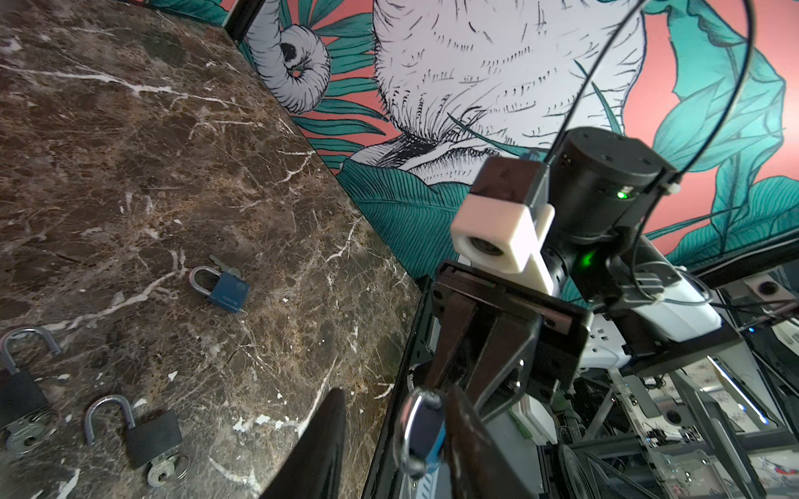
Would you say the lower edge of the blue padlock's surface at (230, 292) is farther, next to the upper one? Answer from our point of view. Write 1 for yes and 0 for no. 0
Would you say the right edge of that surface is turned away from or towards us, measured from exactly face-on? away from us
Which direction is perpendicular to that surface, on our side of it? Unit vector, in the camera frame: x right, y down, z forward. [0.74, -0.47, -0.49]
